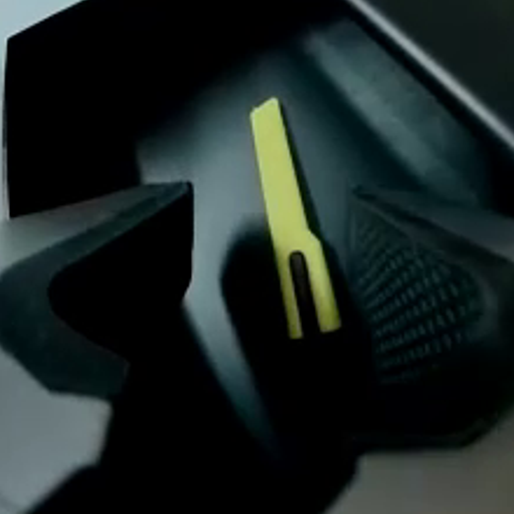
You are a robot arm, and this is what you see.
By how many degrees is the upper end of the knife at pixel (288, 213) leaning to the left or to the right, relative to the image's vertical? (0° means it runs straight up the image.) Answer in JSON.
{"direction": "left", "degrees": 15}
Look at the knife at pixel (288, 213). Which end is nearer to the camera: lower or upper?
The lower end
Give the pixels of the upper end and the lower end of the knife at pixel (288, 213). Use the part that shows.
(260, 101) and (321, 334)
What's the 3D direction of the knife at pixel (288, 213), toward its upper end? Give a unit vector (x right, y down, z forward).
x=-0.20, y=-0.96, z=0.20
